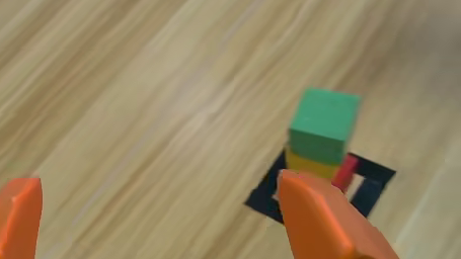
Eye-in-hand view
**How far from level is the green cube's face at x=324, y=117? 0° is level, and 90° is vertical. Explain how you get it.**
Normal (right, down, forward): (-0.15, -0.57, -0.80)
Up: (-0.16, -0.57, -0.81)
Result: 1°

